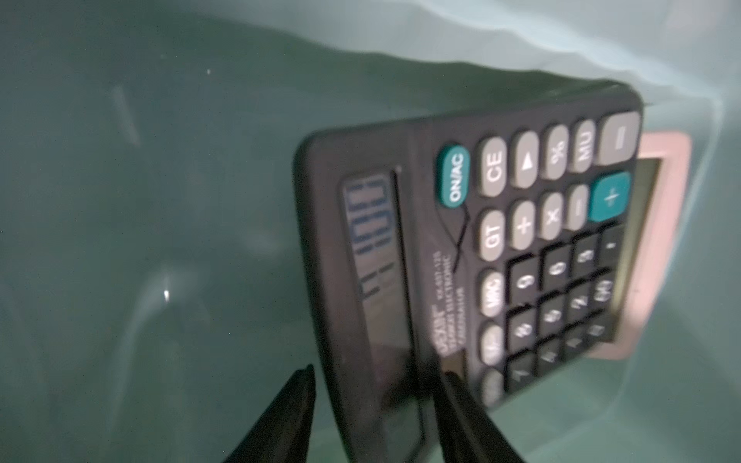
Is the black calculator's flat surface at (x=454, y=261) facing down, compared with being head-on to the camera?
Yes
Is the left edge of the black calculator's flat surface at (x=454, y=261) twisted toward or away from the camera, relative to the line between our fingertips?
Toward
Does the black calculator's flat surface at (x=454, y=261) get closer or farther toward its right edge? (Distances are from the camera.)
Farther
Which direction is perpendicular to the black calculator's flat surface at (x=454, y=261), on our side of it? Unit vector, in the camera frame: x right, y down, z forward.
[0.38, 0.12, -0.92]
